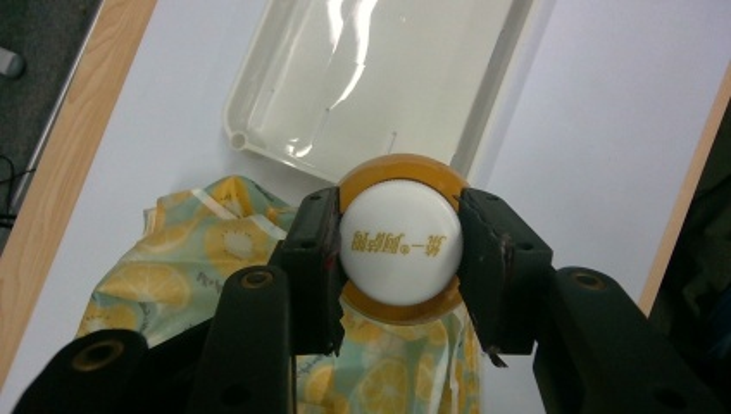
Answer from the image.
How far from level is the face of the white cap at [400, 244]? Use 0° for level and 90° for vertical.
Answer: 5°.
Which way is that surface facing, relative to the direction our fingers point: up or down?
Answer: Up.
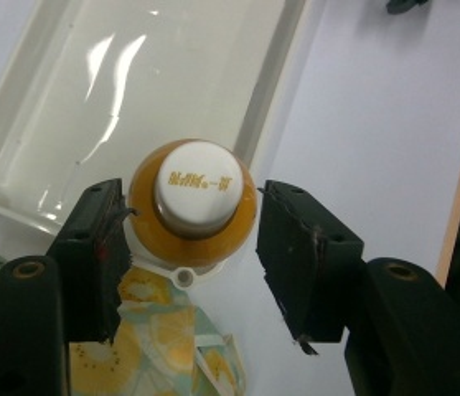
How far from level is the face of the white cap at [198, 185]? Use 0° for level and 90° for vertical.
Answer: 4°.
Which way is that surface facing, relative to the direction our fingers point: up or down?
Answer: Up.
